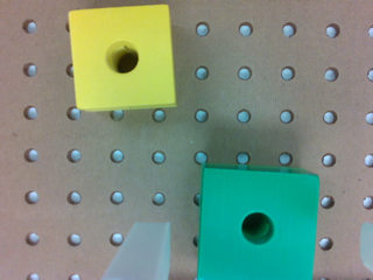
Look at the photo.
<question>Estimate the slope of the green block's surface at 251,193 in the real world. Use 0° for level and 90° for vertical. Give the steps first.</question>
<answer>Normal (right, down, forward): [-0.01, 0.07, -1.00]
Up: [0.00, 0.06, -1.00]
Result: 1 degree</answer>
